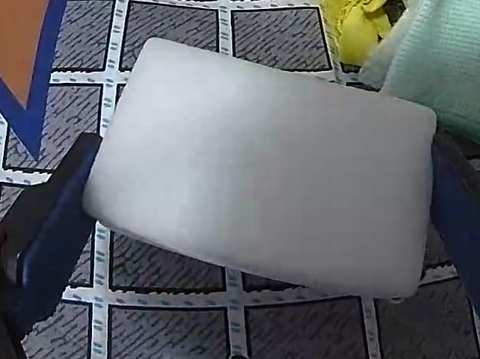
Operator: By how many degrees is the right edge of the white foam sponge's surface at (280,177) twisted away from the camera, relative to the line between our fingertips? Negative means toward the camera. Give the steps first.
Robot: Normal (right, down, forward): x=0.04, y=-0.21, z=-0.98
Line between the fingertips: x=1.00, y=0.01, z=-0.04
Result: 4
